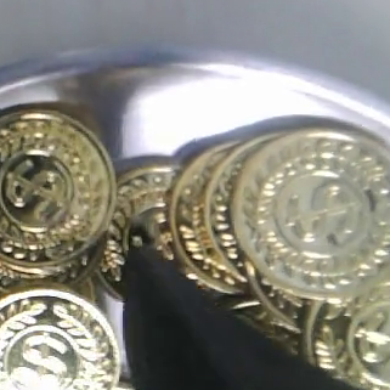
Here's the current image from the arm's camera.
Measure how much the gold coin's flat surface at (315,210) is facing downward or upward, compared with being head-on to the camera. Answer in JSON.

{"direction": "down", "degrees": 7}

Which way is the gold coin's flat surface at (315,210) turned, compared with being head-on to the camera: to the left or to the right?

right

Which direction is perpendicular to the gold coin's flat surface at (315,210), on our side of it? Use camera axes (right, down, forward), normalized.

[0.12, 0.09, -0.99]

